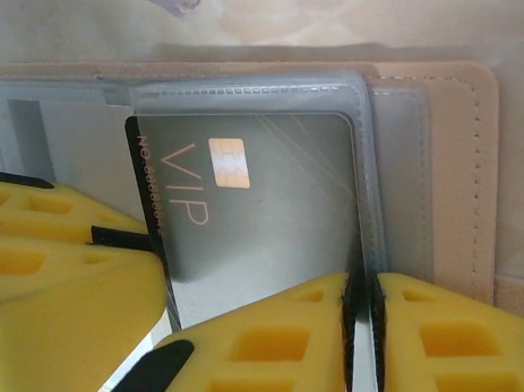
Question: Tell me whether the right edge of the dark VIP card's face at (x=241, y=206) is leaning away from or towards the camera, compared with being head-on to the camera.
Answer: towards

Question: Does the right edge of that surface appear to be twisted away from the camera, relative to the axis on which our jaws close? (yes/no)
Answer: no

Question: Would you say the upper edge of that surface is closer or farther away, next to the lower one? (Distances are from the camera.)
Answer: closer

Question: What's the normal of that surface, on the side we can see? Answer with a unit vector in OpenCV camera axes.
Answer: (-0.44, 0.37, -0.81)

